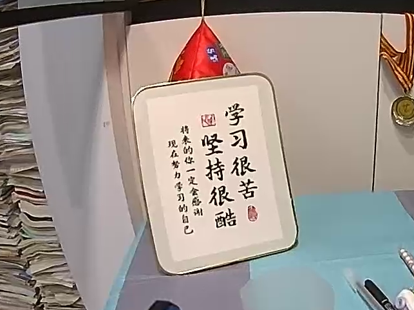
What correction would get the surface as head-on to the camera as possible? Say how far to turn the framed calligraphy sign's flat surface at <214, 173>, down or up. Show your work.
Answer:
Normal (right, down, forward): [0.09, -0.11, -0.99]
Result: turn it 4 degrees down
